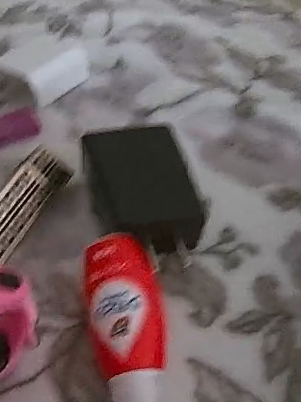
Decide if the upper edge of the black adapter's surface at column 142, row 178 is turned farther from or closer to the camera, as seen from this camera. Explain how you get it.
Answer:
Normal (right, down, forward): [0.16, -0.59, -0.79]
Result: farther
